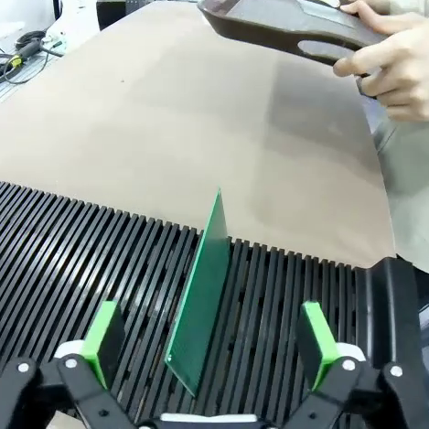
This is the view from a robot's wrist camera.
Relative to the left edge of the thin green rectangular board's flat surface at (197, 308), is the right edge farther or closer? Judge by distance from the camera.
farther
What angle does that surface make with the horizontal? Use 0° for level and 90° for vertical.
77 degrees
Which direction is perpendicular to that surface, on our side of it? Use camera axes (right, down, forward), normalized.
(0.97, 0.07, -0.23)
